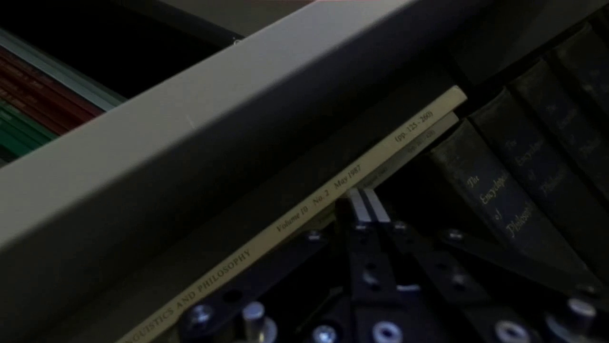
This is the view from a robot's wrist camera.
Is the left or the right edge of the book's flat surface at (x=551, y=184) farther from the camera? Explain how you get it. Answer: Normal (right, down, forward): [0.23, -0.21, -0.95]
Result: Right.
